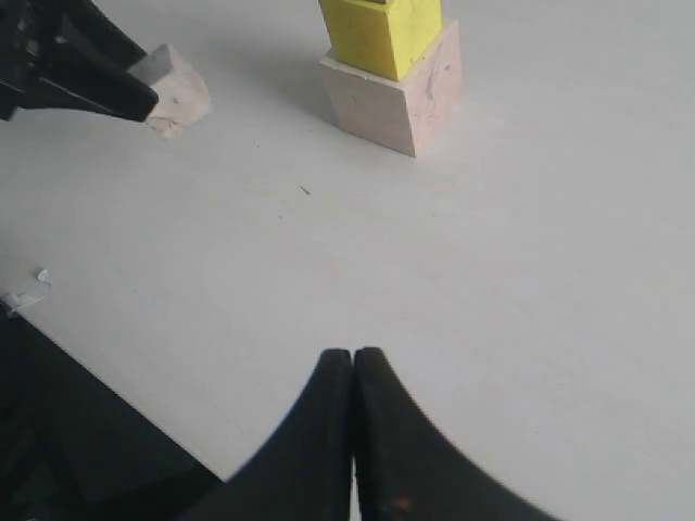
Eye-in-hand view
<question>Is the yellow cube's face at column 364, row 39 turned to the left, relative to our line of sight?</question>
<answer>Yes.</answer>
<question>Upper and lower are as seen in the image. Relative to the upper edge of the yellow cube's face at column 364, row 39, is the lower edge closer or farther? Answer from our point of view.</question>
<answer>Farther.</answer>
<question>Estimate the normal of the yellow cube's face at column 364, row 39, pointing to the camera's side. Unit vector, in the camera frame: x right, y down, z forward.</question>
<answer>x=-0.56, y=0.79, z=-0.26</answer>
